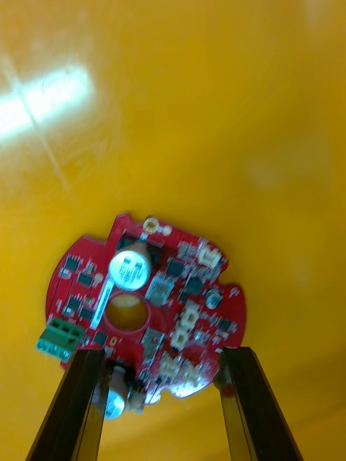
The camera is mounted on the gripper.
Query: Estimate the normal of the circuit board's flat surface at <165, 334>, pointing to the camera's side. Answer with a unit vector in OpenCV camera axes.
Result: [-0.02, 0.26, -0.97]
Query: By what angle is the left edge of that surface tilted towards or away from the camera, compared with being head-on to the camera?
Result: away from the camera by 3 degrees
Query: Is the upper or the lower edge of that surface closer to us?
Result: the upper edge
